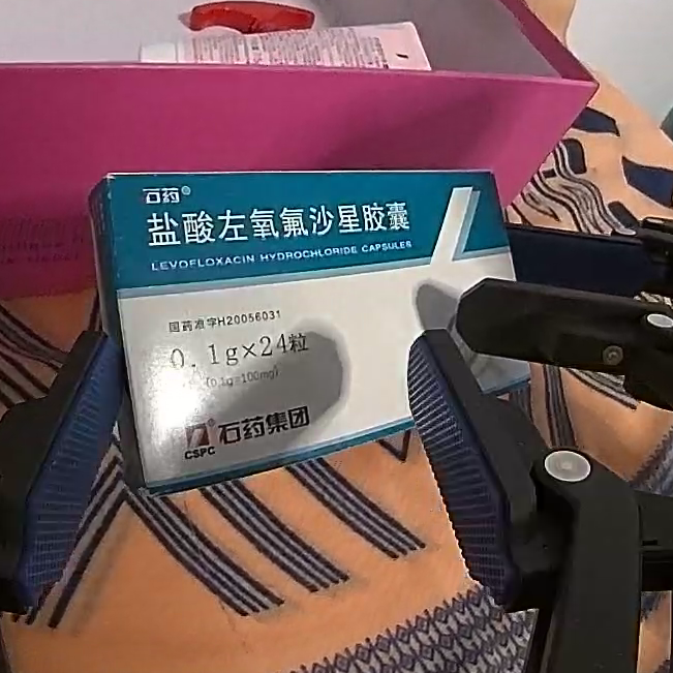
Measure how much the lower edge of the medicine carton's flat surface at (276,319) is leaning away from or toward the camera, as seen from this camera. Toward by 6 deg
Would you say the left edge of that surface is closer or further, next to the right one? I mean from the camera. Closer
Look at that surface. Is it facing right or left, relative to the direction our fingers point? Right
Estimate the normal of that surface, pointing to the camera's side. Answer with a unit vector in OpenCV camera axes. [0.55, -0.08, -0.83]
